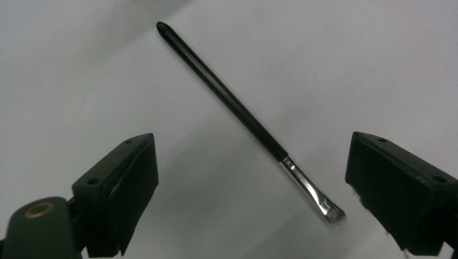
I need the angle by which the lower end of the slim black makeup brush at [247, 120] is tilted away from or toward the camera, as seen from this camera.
away by 6 degrees

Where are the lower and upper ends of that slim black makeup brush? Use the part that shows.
[339, 220] and [158, 22]

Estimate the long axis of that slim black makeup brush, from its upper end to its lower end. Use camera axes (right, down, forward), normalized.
[0.68, 0.73, 0.05]

